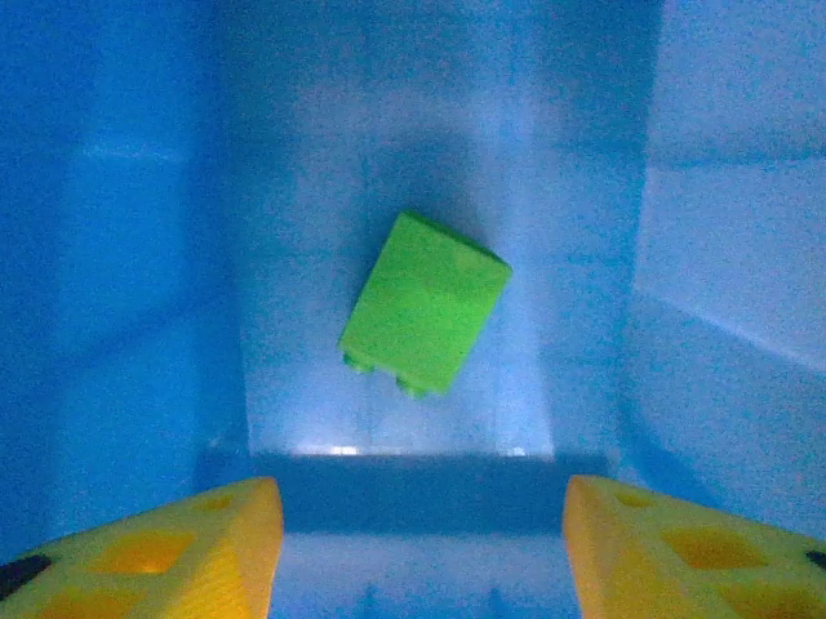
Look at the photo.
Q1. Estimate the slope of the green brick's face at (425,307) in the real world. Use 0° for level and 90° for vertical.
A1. 4 deg

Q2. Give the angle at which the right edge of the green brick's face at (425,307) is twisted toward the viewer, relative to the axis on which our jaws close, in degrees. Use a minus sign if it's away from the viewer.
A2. 0

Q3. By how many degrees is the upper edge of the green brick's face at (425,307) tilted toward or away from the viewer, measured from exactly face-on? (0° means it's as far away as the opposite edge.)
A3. 10 deg toward the viewer

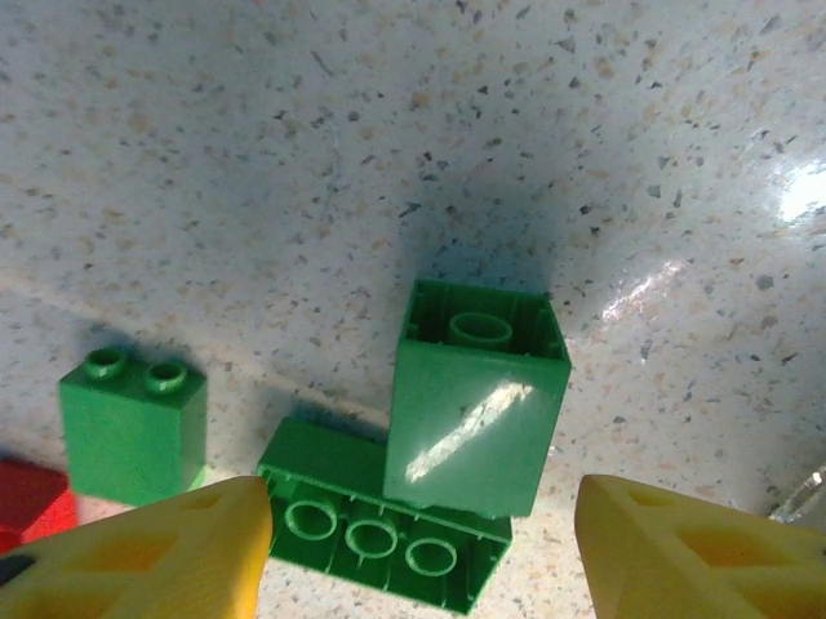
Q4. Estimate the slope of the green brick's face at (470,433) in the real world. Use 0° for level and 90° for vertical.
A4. 1 deg

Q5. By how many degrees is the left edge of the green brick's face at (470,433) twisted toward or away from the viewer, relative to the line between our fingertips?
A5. 4 deg away from the viewer

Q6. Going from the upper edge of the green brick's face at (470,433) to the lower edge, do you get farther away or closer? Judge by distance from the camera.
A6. farther away

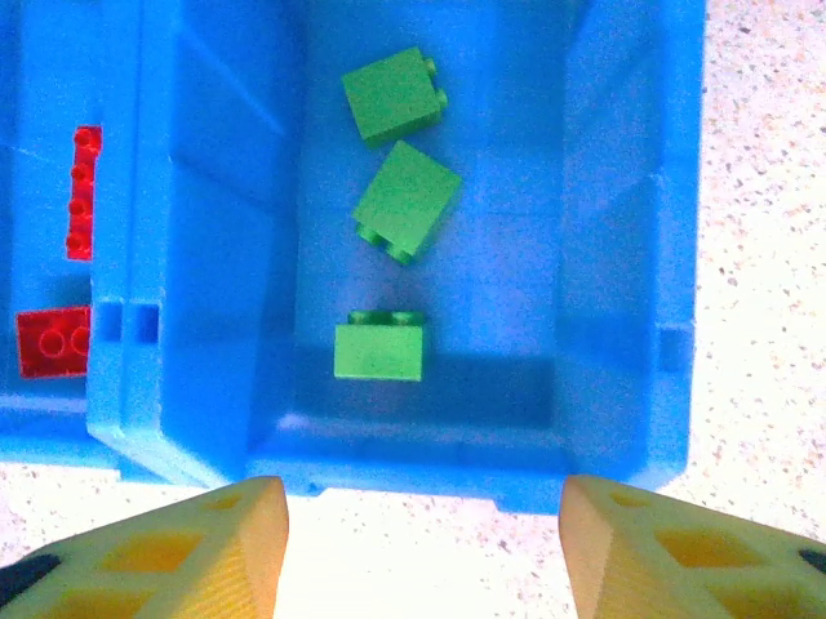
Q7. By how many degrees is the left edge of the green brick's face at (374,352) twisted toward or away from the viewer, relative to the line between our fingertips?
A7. 3 deg away from the viewer

